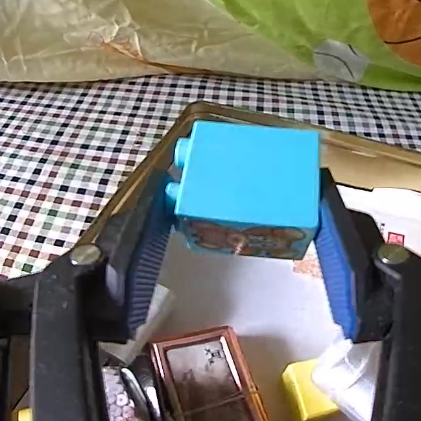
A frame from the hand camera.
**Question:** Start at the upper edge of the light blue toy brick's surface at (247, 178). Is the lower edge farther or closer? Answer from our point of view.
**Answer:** closer

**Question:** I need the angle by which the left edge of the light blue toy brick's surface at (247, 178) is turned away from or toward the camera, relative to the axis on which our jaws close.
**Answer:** 1° away

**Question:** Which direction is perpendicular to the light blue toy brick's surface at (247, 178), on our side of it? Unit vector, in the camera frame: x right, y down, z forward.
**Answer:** (-0.06, -0.35, -0.93)

